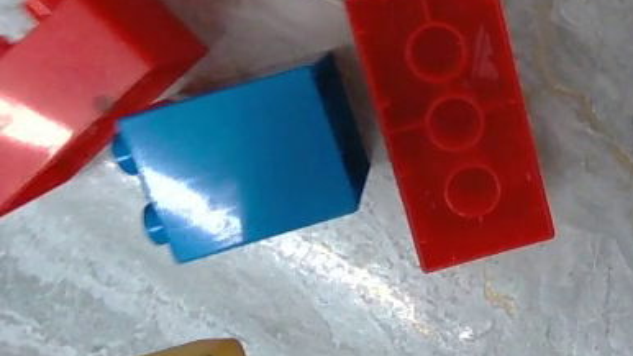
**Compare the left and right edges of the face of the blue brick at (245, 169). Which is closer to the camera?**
right

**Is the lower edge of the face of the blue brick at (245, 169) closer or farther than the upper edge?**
farther

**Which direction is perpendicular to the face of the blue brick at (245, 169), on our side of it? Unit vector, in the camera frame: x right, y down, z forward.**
[-0.15, 0.27, -0.95]

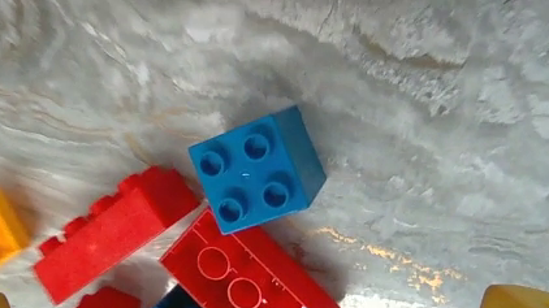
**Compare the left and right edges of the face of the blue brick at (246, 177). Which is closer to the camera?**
right

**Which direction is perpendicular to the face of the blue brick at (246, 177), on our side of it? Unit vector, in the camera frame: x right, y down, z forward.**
[-0.22, 0.13, -0.97]

